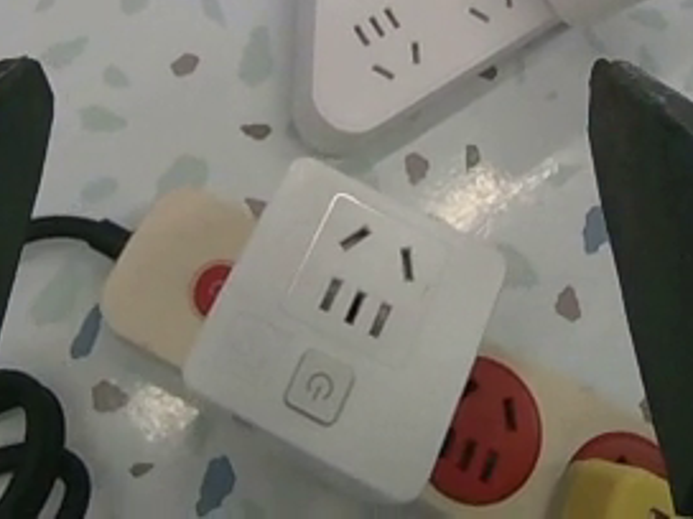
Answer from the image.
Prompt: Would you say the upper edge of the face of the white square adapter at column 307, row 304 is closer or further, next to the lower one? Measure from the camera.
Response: Further.

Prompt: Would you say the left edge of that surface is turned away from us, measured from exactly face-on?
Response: No.

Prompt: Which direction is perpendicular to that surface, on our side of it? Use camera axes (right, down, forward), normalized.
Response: x=0.39, y=-0.28, z=-0.88

